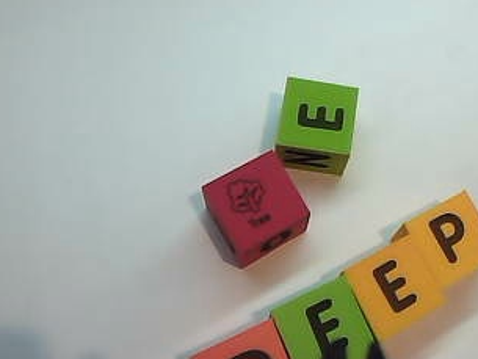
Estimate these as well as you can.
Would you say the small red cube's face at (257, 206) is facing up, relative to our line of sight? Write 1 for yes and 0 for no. 1
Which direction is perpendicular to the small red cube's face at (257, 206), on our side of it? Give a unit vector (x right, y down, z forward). [-0.03, -0.27, -0.96]
